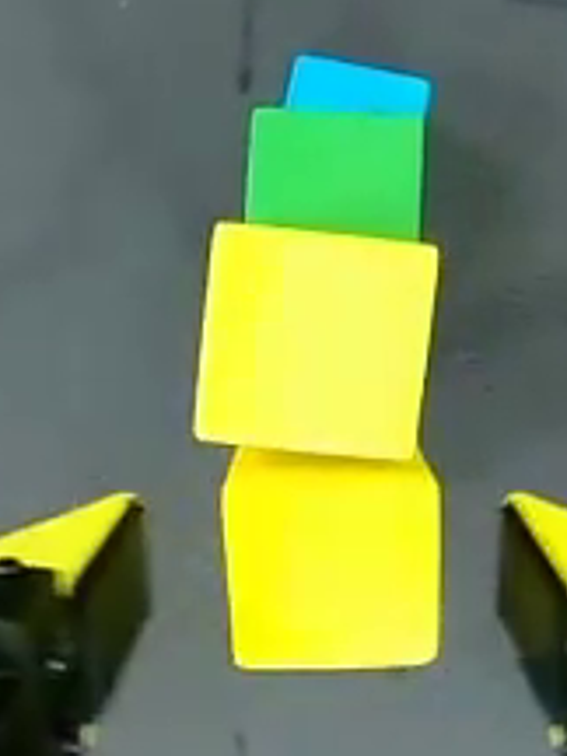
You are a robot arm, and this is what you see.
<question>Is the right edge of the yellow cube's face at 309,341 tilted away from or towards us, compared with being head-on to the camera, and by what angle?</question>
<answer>1° towards.</answer>
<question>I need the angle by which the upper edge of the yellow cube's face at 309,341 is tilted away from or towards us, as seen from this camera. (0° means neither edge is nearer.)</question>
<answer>7° towards.</answer>
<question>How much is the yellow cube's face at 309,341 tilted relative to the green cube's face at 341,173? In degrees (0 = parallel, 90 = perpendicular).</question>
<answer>1°.</answer>
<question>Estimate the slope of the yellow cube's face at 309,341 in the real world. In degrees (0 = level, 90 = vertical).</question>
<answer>1°.</answer>
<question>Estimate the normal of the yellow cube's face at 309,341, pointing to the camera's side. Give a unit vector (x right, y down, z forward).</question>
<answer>[-0.06, 0.17, -0.98]</answer>
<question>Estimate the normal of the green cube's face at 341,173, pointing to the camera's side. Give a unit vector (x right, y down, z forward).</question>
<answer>[-0.04, 0.19, -0.98]</answer>
